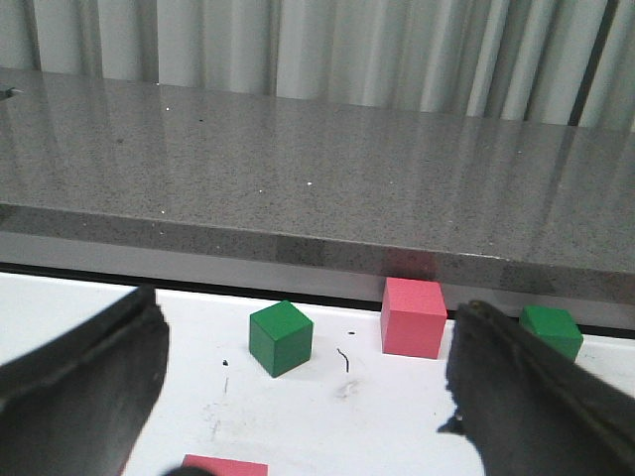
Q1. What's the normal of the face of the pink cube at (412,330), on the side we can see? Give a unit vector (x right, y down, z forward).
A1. (-0.09, 0.51, -0.86)

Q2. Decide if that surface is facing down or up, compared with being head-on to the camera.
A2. Down.

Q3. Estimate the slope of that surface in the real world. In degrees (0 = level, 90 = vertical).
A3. 89°.

